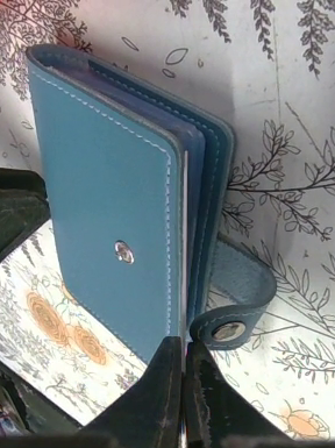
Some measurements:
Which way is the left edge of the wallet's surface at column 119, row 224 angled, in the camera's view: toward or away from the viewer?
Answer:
away
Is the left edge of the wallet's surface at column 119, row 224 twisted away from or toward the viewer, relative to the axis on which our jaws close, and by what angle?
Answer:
45° away
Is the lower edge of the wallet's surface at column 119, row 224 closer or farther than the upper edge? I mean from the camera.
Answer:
farther
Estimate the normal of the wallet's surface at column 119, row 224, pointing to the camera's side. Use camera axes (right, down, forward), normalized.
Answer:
x=-0.73, y=0.39, z=-0.57
